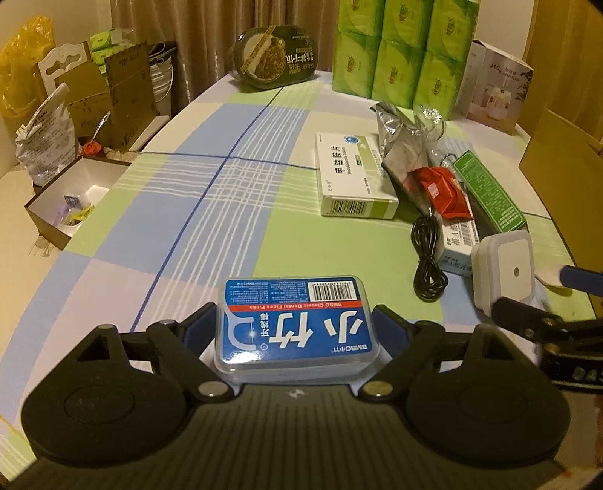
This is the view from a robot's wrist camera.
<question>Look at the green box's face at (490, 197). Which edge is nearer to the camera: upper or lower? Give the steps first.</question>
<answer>Normal (right, down, forward): (-0.74, -0.36, -0.57)
Result: lower</answer>
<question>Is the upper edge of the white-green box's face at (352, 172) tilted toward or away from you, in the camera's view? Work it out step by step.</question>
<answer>Normal (right, down, forward): (0.05, -0.63, -0.78)
Result: away</answer>
